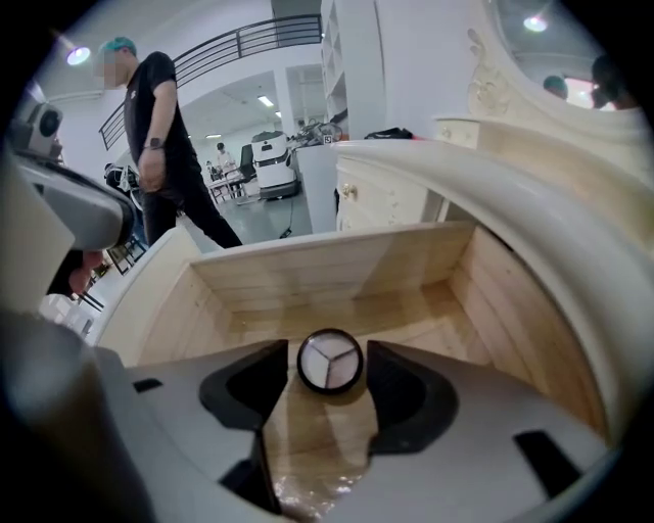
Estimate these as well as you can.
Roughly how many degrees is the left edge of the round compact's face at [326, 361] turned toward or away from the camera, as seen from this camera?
toward the camera by 2°

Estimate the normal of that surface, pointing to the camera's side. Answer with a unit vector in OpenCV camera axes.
[0.04, -0.50, -0.86]

